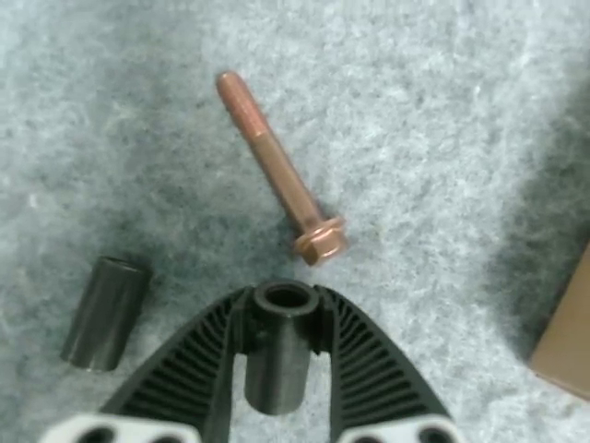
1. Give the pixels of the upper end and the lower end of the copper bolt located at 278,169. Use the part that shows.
223,73 and 329,257
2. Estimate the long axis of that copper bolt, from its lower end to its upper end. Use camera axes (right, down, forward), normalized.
[-0.48, -0.85, 0.23]
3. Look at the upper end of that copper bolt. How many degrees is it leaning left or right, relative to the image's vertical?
left by 30 degrees
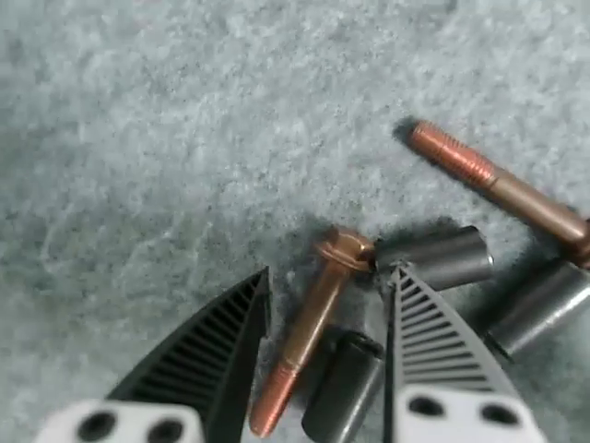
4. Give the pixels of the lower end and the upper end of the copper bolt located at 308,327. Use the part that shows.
256,434 and 354,231
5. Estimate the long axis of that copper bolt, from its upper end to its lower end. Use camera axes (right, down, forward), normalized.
[-0.42, 0.90, 0.12]
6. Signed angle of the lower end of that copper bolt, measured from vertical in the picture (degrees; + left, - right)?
26
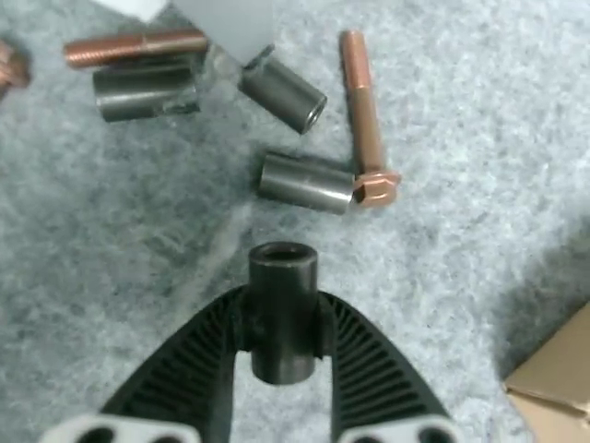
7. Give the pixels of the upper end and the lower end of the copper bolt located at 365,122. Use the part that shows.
350,30 and 380,206
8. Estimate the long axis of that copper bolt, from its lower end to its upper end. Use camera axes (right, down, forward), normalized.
[-0.11, -0.96, 0.27]
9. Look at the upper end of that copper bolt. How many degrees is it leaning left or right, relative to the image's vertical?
left by 10 degrees
